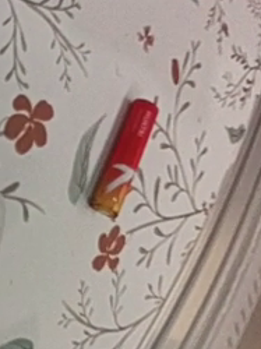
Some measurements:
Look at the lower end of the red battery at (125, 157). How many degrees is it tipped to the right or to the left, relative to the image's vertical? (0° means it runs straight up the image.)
23° left.
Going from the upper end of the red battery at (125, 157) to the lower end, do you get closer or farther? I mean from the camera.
Closer.
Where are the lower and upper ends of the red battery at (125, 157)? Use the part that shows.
(101, 213) and (148, 101)
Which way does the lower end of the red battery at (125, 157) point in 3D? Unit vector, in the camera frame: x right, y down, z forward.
x=-0.38, y=0.87, z=-0.31
